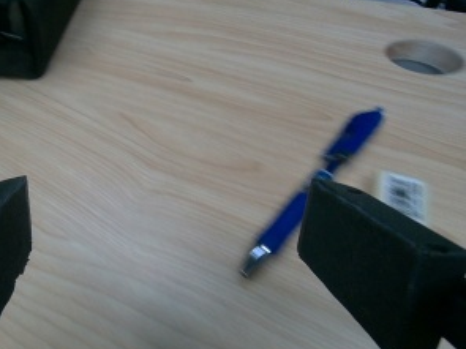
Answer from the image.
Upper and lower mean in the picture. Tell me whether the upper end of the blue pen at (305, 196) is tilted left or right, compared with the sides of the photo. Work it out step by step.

Ends: upper (377, 107); lower (241, 274)
Result: right

